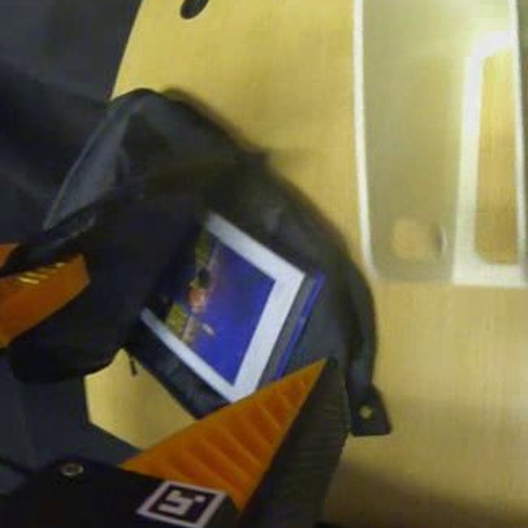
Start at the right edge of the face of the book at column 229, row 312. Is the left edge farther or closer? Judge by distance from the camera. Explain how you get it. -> Normal (right, down, forward): [-0.67, 0.07, -0.74]
Result: Farther
